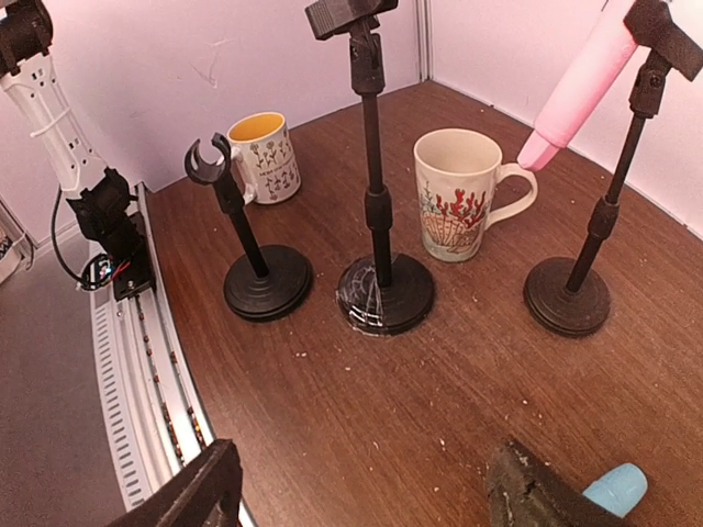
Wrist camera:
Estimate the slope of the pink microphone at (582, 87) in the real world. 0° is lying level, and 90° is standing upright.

67°

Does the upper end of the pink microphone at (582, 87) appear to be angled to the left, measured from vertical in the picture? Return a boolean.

false

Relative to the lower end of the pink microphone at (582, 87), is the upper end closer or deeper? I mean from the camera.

closer

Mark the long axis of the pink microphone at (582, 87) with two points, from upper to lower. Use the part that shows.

(636, 1) and (526, 169)

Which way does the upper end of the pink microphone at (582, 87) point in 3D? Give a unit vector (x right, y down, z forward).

(0.27, -0.58, -0.77)

